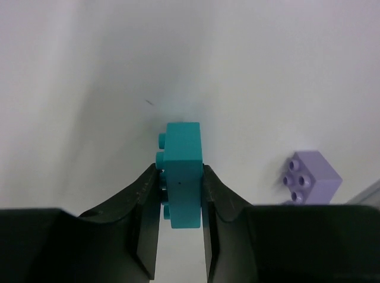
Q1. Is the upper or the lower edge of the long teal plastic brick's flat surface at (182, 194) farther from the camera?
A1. the lower edge

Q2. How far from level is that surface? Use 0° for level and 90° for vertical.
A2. 4 degrees

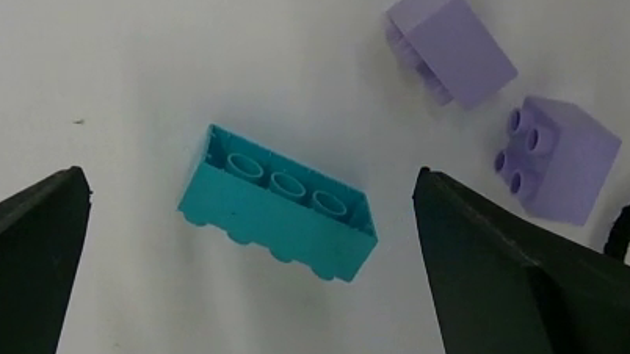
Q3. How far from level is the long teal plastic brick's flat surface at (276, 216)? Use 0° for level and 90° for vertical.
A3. 1 degree

